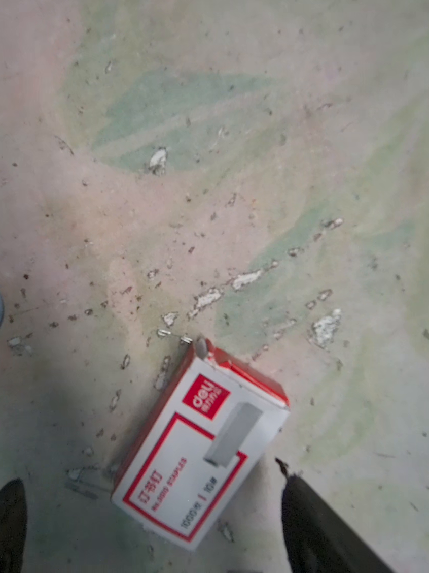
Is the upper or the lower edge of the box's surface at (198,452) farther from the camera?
Lower.
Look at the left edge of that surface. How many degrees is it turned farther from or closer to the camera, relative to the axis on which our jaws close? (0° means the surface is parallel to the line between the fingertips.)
6° farther.
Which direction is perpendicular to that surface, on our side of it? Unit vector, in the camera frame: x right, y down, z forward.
[0.08, 0.19, -0.98]
